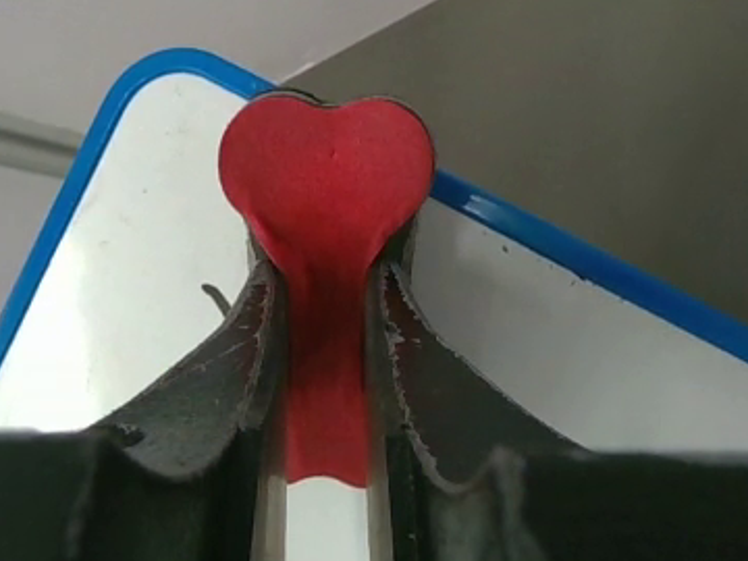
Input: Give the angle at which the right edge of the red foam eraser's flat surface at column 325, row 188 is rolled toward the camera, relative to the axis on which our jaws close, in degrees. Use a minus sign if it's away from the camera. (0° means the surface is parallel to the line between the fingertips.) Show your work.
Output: Normal (right, down, forward): (0.11, 0.19, -0.98)
Line between the fingertips: (1.00, 0.00, 0.04)
Result: -4
